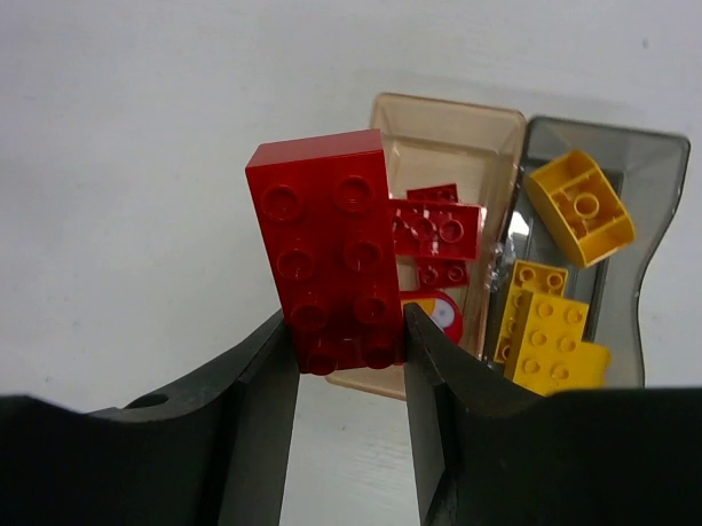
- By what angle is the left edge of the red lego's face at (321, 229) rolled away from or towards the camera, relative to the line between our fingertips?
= towards by 2 deg
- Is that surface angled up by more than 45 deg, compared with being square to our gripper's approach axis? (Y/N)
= N
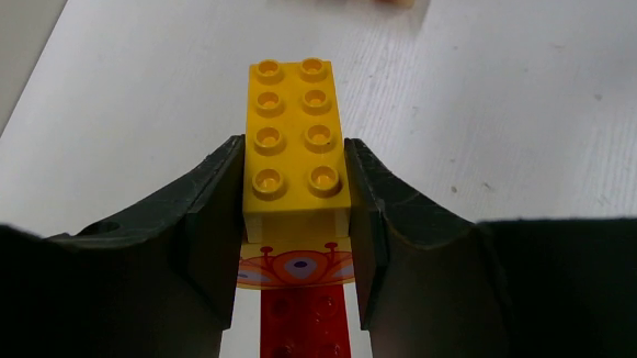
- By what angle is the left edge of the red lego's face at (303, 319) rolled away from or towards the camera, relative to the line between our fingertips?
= away by 1 deg
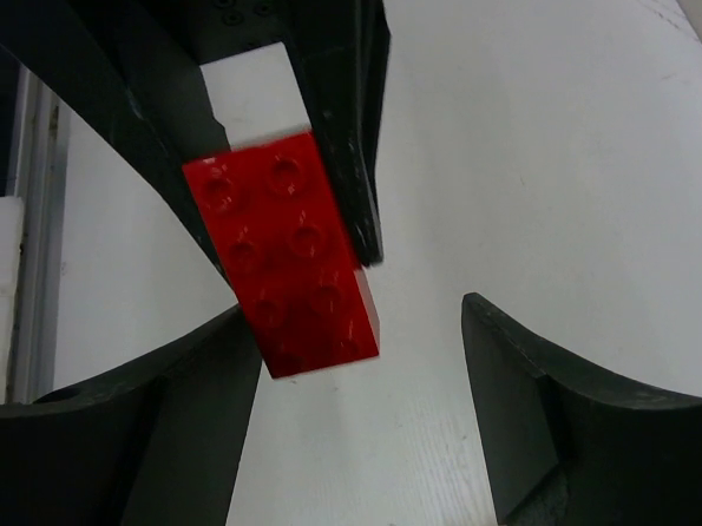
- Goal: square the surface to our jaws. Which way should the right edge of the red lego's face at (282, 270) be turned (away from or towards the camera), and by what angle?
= turn it towards the camera by 1 deg
